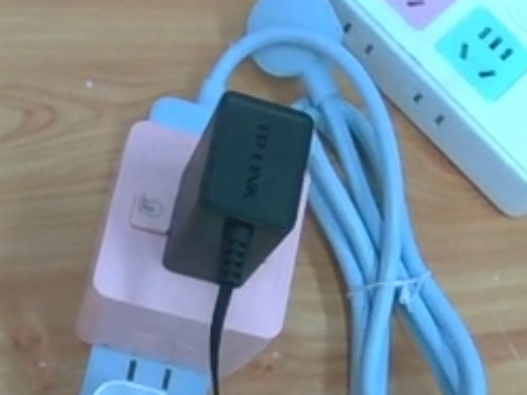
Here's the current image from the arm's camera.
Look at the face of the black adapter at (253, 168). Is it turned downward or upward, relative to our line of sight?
up
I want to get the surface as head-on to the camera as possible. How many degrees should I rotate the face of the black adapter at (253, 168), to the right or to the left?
turn it left by 17 degrees
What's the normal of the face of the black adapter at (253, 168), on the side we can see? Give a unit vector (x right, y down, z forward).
x=0.28, y=-0.34, z=-0.90
